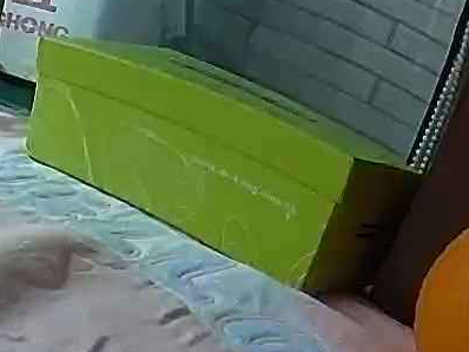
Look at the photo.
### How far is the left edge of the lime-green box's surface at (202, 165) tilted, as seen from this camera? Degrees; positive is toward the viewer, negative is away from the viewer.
-31

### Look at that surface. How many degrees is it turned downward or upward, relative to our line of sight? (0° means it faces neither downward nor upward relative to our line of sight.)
0°.

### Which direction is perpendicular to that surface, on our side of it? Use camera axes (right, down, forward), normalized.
[-0.48, 0.00, -0.88]

